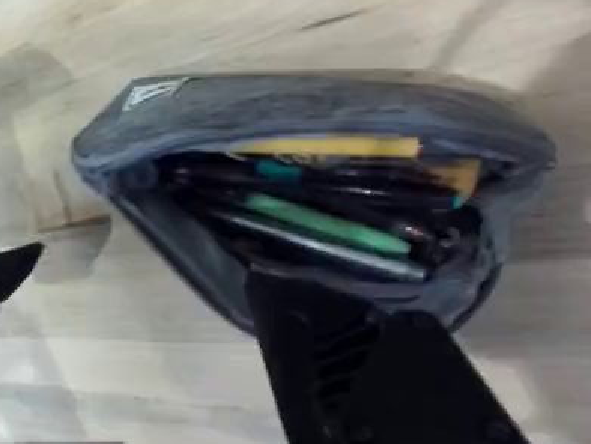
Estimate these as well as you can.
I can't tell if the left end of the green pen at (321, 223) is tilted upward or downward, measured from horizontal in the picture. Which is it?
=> Up.
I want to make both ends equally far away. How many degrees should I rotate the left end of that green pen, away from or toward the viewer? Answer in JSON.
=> {"turn": "toward", "degrees": 10}
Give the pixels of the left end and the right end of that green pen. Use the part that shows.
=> (241, 197) and (409, 251)
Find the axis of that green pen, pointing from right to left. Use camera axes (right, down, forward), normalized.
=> [-0.92, -0.32, 0.20]
